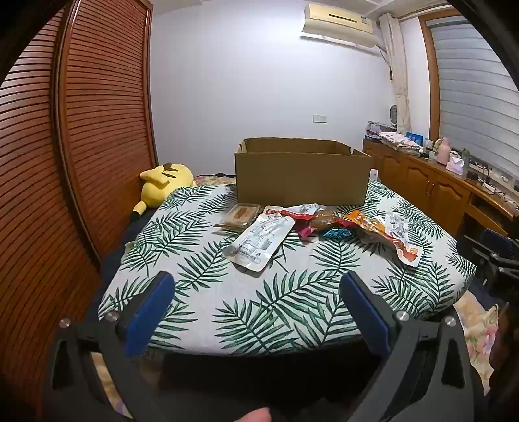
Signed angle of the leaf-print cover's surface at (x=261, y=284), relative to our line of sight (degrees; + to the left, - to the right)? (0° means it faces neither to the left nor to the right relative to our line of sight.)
0
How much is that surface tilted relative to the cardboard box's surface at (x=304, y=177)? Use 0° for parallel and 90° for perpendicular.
87 deg.
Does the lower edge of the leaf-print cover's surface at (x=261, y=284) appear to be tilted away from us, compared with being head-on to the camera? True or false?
False.
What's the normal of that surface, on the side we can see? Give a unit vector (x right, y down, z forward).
(-0.01, -0.89, -0.46)
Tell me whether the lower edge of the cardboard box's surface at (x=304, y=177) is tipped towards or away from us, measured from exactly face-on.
Away from us.
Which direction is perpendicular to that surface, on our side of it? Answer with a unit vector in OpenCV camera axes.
(-0.01, 0.50, -0.86)
